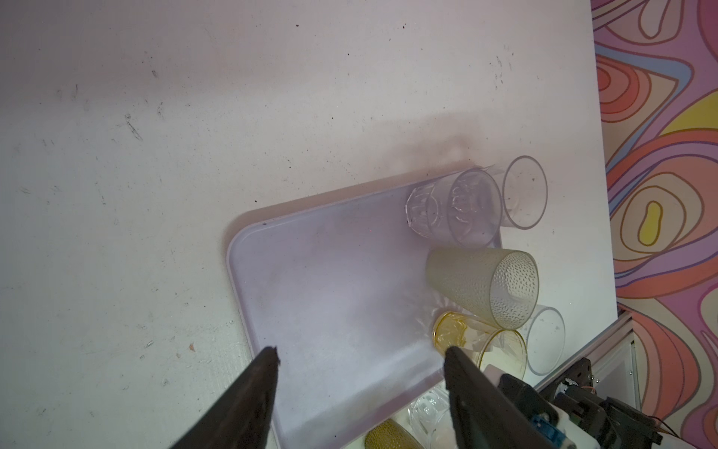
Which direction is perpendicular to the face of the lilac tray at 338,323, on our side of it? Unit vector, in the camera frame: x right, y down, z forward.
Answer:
x=0.40, y=0.04, z=-0.91
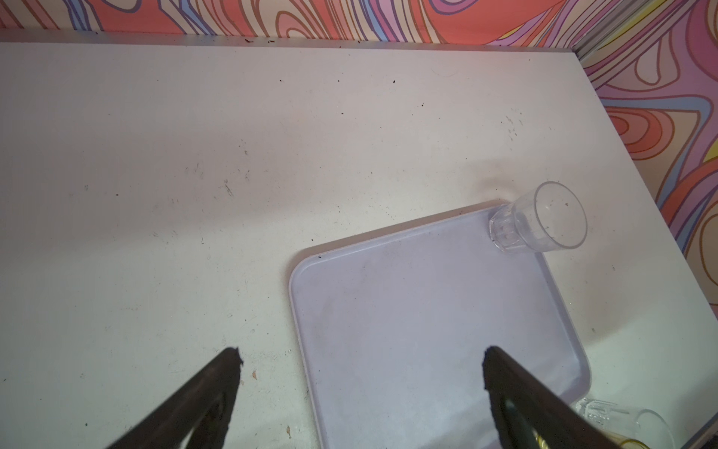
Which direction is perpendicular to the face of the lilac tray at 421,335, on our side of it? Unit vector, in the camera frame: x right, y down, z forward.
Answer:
x=0.25, y=-0.27, z=-0.93
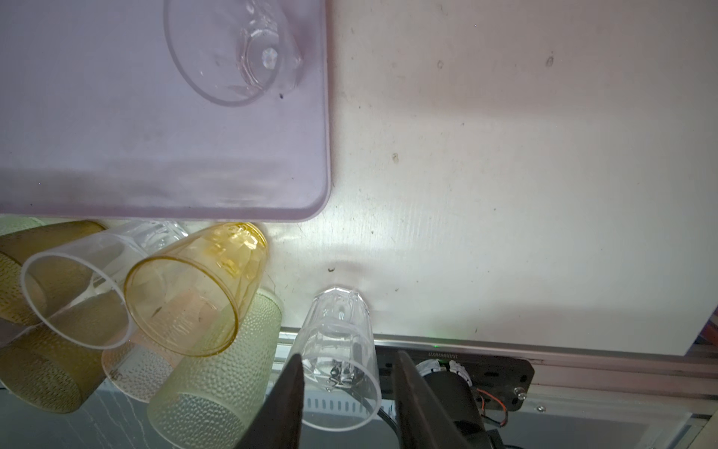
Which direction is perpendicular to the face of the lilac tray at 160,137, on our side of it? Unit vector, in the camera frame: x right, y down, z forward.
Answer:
x=-0.04, y=0.38, z=-0.92
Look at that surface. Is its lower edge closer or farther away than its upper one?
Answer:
Farther away.
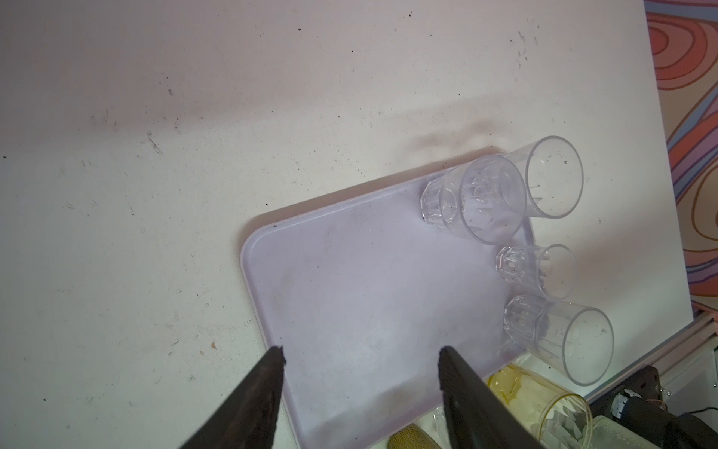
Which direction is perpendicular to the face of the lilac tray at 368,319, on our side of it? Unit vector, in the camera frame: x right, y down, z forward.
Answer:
x=0.27, y=0.02, z=-0.96
